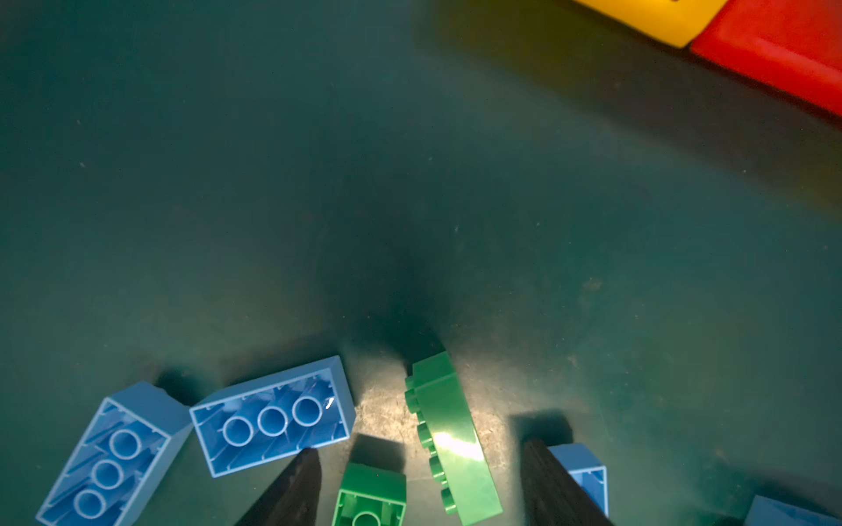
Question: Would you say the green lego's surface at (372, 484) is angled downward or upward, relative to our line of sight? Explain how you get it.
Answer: Normal (right, down, forward): [0.24, -0.97, -0.07]
Result: upward

